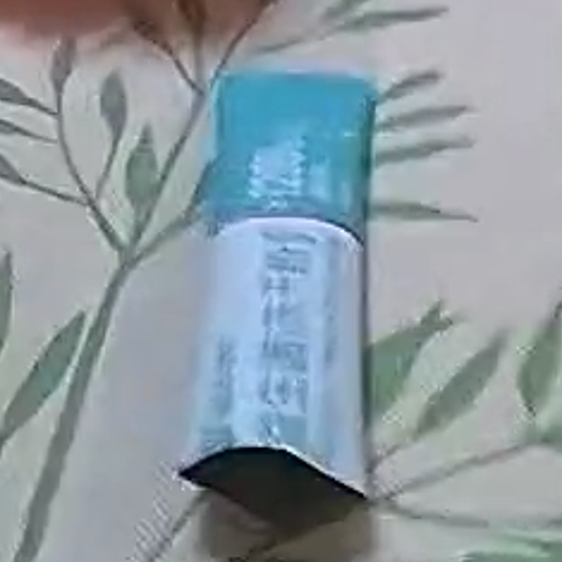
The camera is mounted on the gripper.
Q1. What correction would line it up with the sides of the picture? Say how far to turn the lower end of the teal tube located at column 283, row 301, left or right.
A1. Turn it 4° right

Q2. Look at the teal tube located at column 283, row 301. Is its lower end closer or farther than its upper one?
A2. Closer

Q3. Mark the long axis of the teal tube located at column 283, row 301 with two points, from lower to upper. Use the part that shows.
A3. column 268, row 531 and column 301, row 72

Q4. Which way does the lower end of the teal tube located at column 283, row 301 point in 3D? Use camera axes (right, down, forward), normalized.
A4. (-0.04, 0.57, -0.82)

